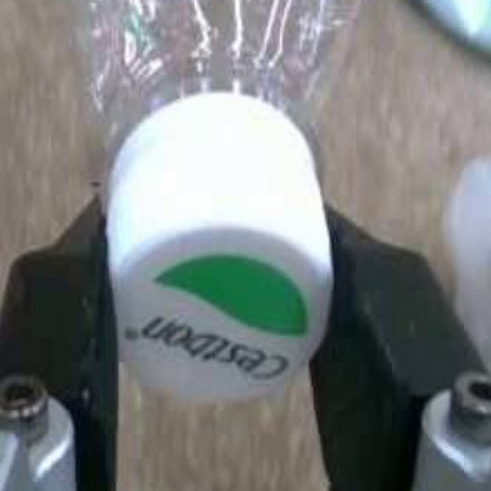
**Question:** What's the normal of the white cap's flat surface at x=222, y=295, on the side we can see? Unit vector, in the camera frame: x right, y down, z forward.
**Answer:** x=0.11, y=0.66, z=-0.74

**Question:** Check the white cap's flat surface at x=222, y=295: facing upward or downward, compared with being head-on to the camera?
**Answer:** down

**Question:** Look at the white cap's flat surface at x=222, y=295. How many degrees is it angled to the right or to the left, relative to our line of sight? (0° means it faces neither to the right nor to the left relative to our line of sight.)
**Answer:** 7° right

